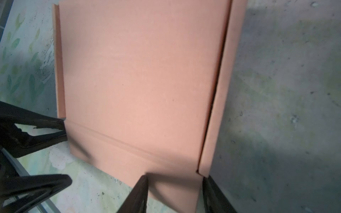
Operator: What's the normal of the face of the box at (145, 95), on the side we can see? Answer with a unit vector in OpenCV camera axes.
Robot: x=-0.42, y=0.11, z=-0.90
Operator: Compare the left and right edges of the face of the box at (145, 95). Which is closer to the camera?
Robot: Right.
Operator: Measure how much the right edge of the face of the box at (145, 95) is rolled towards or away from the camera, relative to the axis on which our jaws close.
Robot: Towards by 24 degrees.
